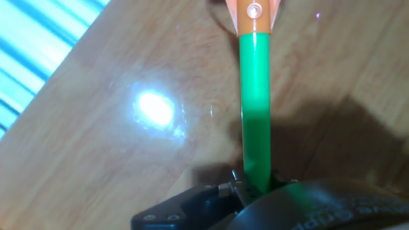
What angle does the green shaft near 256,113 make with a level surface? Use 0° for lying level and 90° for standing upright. 2°
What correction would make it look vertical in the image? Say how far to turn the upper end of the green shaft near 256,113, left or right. turn it right by 2°
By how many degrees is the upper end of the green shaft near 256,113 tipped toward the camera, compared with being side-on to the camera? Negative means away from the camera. 1
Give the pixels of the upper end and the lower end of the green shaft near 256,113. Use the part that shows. 253,33 and 259,193
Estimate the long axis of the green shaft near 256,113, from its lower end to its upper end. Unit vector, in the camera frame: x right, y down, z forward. [-0.04, -1.00, -0.01]
